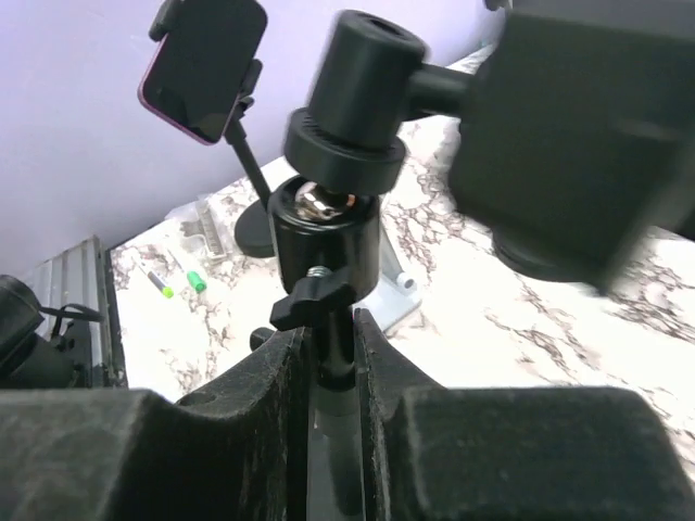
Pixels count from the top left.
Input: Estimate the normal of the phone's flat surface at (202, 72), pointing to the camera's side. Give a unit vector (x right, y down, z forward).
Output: (0.77, 0.04, -0.64)
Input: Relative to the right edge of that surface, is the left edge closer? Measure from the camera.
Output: yes
